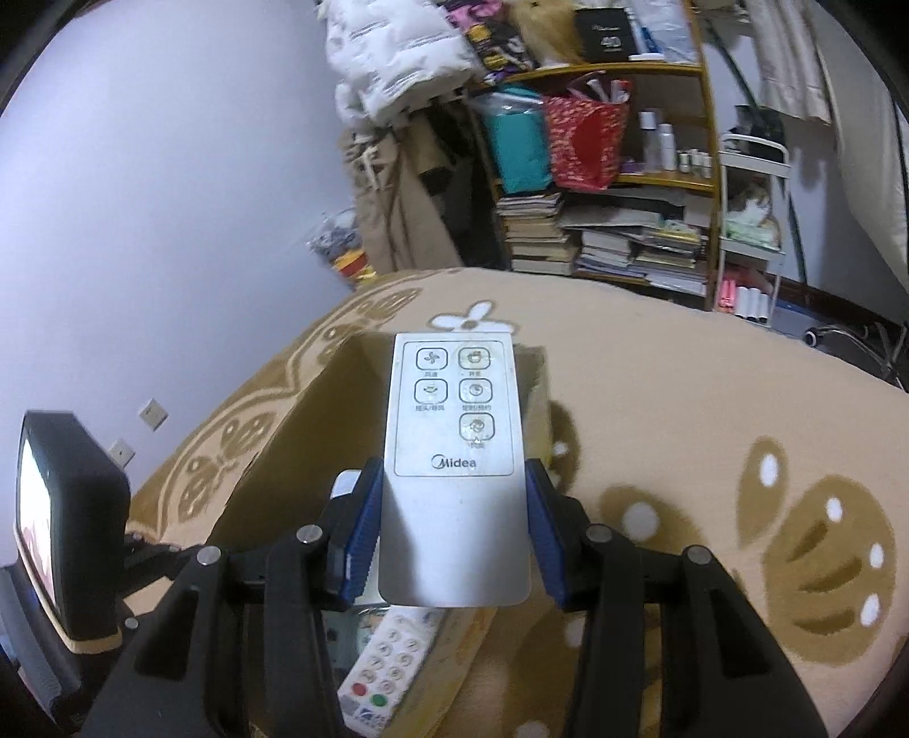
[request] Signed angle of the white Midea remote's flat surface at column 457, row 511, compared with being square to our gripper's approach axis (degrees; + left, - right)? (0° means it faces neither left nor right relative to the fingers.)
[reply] 5
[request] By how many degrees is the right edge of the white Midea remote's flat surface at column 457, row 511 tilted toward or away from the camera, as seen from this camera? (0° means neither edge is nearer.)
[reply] toward the camera by 3 deg
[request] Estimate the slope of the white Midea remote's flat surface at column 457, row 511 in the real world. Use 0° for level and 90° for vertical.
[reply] 22 deg
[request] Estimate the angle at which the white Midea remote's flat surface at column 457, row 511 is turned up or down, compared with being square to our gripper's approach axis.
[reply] up by 43 deg
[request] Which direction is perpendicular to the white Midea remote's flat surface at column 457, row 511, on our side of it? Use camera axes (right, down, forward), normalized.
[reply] (-0.06, -0.50, -0.87)
